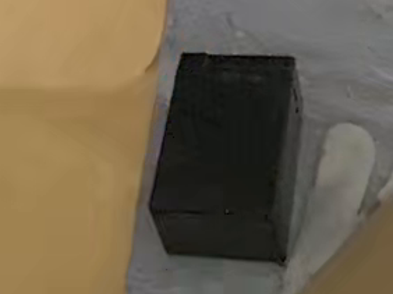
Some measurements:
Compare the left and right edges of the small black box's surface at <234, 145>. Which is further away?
Left

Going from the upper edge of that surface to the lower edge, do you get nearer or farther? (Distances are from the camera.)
Nearer

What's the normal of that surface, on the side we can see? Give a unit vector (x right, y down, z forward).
(-0.19, -0.56, -0.81)

